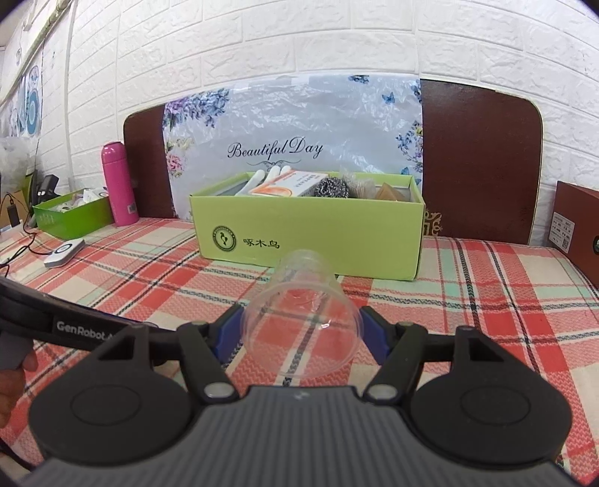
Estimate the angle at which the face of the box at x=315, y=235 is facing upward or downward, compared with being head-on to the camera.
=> Down by 25°
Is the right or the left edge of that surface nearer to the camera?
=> Right
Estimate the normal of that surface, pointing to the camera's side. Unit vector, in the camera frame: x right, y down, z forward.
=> x=-0.31, y=0.44, z=-0.84
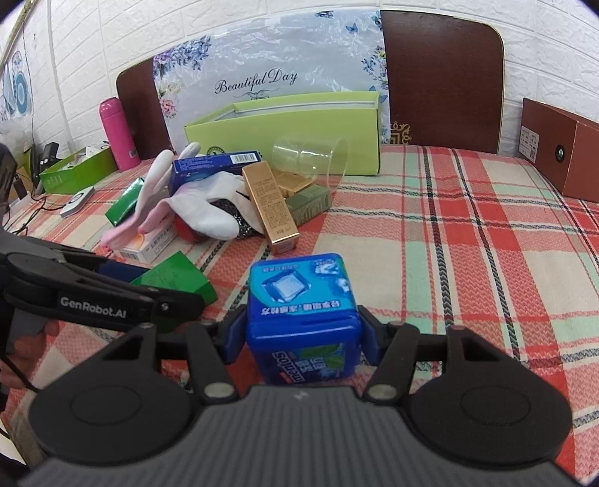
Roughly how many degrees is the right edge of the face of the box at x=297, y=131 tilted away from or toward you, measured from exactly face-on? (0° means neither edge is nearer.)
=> Toward by 17°
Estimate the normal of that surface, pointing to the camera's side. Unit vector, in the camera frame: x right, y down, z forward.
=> x=-0.28, y=0.65, z=-0.71
